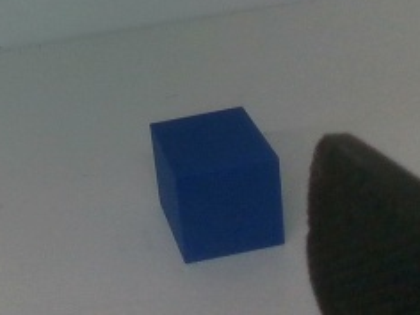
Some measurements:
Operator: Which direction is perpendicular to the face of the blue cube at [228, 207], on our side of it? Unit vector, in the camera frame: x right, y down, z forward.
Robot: [0.27, 0.57, -0.78]
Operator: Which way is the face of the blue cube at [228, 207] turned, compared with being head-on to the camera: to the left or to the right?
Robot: Right.
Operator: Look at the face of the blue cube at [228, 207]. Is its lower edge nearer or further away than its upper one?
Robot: Further away.
